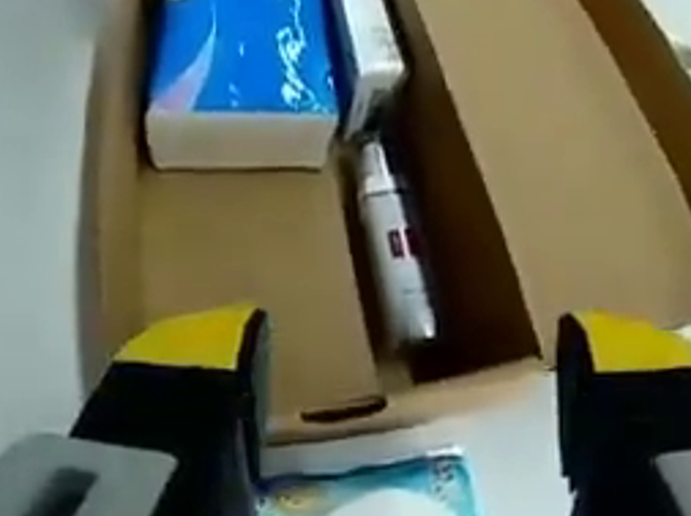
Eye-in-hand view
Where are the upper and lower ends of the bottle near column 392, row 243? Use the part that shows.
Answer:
column 368, row 141 and column 416, row 345
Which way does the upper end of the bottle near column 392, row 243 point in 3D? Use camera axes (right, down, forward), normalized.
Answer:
[-0.17, -0.91, 0.38]
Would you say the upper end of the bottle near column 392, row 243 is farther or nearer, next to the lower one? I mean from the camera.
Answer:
Farther.
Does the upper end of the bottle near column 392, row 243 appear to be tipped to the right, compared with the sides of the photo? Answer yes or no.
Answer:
No.
